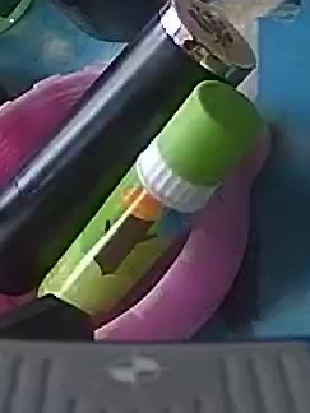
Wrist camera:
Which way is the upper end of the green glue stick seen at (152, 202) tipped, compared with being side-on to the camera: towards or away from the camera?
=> towards
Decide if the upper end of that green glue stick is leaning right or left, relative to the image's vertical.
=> right
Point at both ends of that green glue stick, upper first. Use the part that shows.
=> (238, 91) and (63, 311)
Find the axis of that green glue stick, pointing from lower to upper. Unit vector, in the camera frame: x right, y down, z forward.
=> (0.50, -0.64, -0.59)
